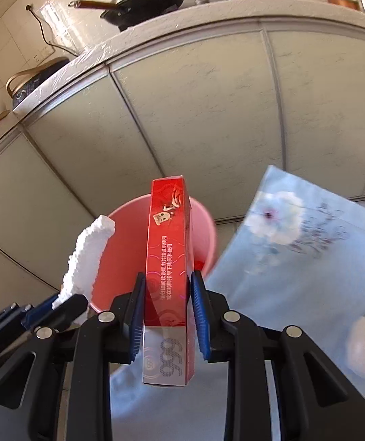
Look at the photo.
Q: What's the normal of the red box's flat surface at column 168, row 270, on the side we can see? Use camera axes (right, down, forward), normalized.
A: [-0.06, -0.51, -0.86]
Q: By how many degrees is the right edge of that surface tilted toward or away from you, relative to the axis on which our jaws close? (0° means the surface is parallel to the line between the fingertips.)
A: 7 degrees toward me
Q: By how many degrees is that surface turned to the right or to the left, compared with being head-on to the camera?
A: 7 degrees to the left
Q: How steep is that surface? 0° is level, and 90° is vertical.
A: 16 degrees
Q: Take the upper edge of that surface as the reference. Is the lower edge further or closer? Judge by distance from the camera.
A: closer
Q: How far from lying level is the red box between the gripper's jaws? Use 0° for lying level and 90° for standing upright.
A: 7 degrees
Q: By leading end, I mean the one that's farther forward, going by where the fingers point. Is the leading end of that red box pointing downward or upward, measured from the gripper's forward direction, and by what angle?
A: 45 degrees upward
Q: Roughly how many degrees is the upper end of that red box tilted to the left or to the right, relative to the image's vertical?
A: 1 degree to the right
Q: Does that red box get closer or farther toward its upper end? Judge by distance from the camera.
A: farther
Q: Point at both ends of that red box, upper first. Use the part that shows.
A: column 171, row 176 and column 167, row 385
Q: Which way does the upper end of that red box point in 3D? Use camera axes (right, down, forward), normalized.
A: [-0.01, -0.86, 0.52]
